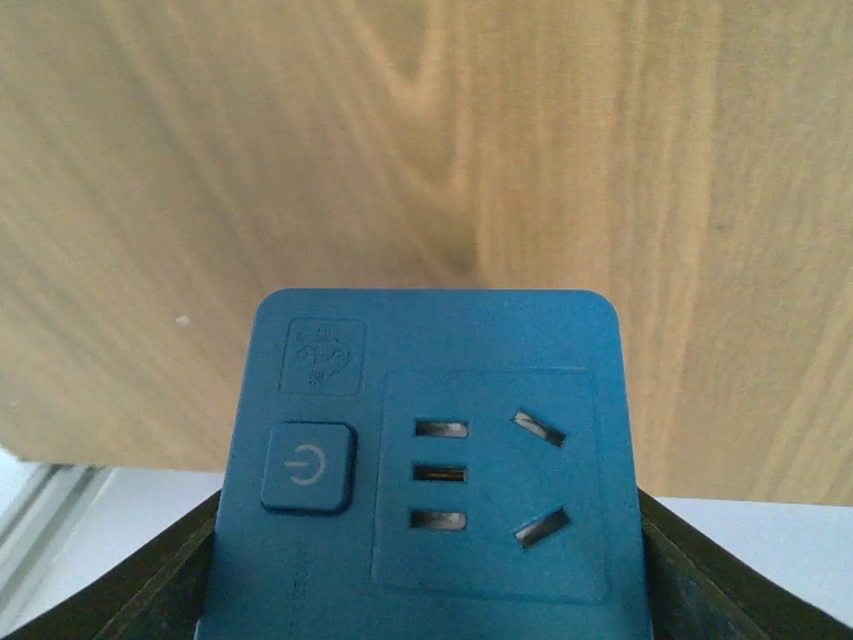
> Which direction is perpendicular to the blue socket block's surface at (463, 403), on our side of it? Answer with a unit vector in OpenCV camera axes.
x=-0.07, y=-0.39, z=-0.92
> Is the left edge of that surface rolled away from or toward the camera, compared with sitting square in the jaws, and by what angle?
Away by 4°.
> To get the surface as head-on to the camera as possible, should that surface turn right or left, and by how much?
Turn it right by 1°.
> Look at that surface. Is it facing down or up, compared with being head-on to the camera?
Up.
